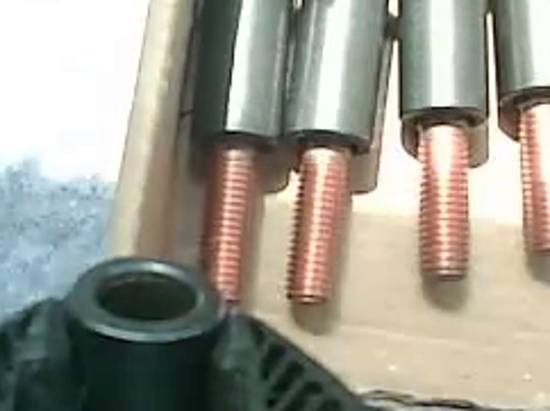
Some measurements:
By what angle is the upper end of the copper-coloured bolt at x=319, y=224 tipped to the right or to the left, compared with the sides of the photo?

8 deg to the right.

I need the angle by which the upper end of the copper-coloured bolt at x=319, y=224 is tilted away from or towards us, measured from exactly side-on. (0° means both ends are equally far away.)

9 deg away from us.

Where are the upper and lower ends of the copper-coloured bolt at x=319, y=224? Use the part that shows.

x=330, y=145 and x=308, y=305

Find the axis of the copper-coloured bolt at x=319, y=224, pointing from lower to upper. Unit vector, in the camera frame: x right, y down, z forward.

(0.14, -0.98, 0.17)

